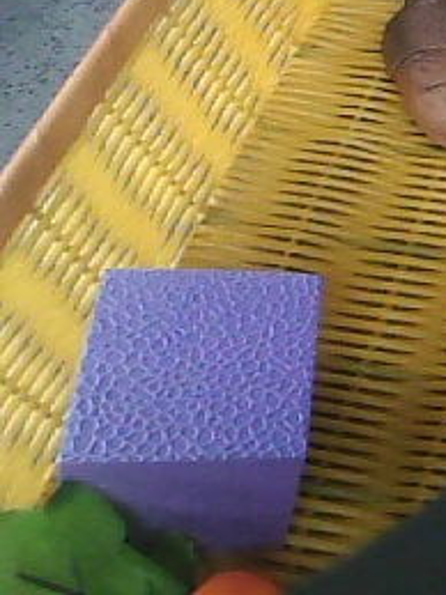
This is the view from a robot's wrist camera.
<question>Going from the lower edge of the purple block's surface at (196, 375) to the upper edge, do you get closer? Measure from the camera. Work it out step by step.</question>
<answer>Normal (right, down, forward): (0.02, -0.55, -0.84)
Result: nope</answer>
